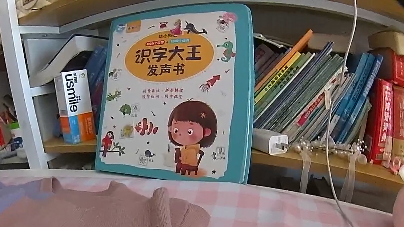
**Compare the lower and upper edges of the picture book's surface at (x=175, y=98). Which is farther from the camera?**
upper

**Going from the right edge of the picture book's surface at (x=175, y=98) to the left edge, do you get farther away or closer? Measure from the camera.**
farther away

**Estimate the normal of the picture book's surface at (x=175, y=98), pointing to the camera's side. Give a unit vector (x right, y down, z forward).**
(-0.31, -0.23, -0.92)

